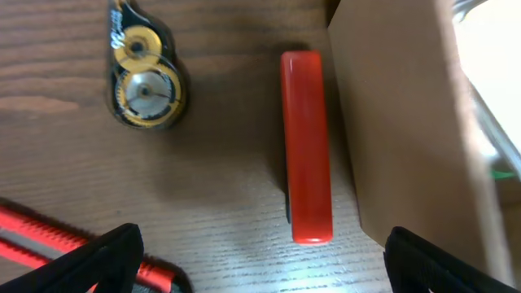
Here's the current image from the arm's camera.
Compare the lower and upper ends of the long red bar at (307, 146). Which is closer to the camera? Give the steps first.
Ends: lower (314, 243); upper (300, 50)
Axis, upper to lower (right, down, forward): [0.05, 0.99, -0.16]
Result: lower
